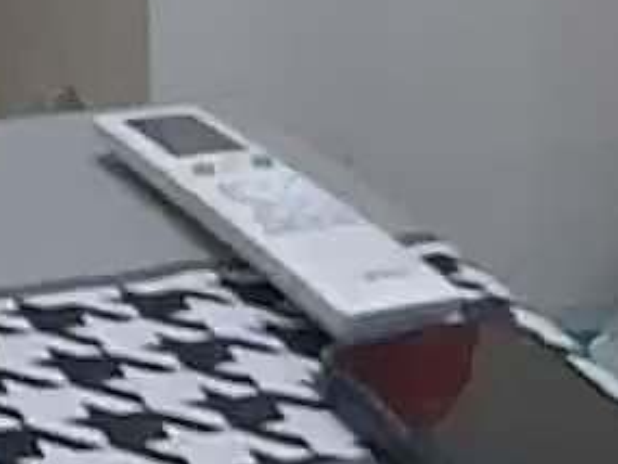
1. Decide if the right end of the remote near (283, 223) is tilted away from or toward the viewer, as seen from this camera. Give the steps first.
Ends: right (455, 346); left (105, 107)
Axis, left to right (right, down, forward): [0.58, 0.36, -0.73]
Result: toward
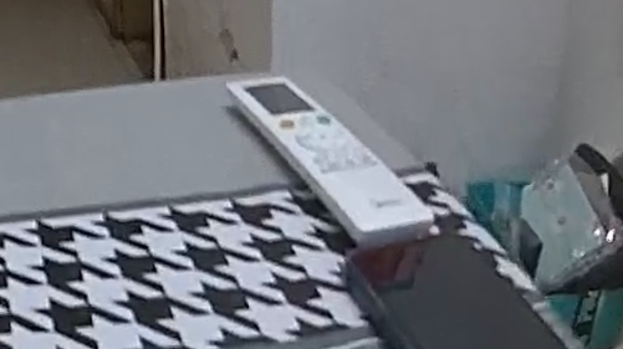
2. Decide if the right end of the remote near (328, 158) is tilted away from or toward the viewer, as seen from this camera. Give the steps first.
Ends: right (415, 249); left (236, 72)
Axis, left to right (right, down, forward): [0.47, 0.46, -0.75]
Result: toward
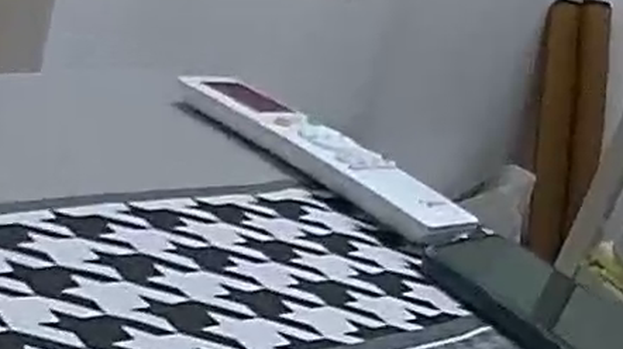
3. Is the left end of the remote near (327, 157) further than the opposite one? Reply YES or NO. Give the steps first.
Ends: left (181, 75); right (469, 245)
Axis, right to left (right, down, forward): [-0.71, -0.44, 0.56]
Result: YES
